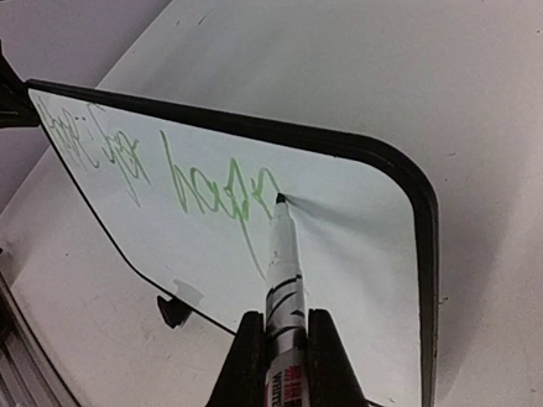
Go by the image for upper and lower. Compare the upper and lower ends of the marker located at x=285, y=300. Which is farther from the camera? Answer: The upper end.
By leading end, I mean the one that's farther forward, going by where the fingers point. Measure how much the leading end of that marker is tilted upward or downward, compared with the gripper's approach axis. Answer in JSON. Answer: {"direction": "down", "degrees": 9}
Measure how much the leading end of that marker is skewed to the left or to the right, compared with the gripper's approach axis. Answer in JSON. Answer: {"direction": "left", "degrees": 1}
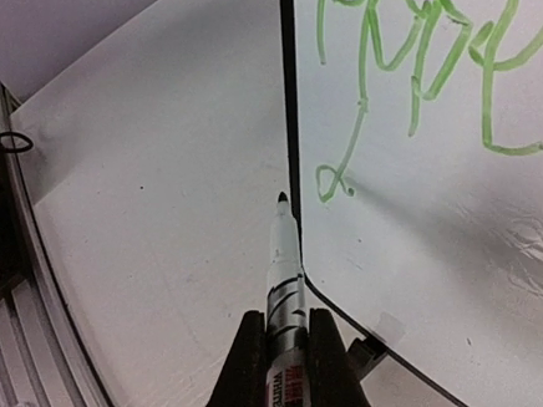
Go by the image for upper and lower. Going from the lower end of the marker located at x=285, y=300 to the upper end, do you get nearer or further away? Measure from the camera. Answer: Further away.
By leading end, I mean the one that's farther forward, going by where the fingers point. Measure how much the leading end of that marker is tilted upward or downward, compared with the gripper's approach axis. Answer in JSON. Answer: {"direction": "down", "degrees": 2}
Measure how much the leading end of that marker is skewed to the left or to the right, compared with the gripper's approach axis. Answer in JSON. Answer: {"direction": "left", "degrees": 1}
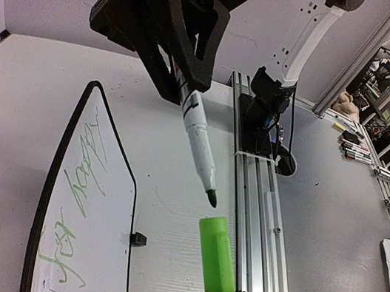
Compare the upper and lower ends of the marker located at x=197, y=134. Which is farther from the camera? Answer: The upper end.
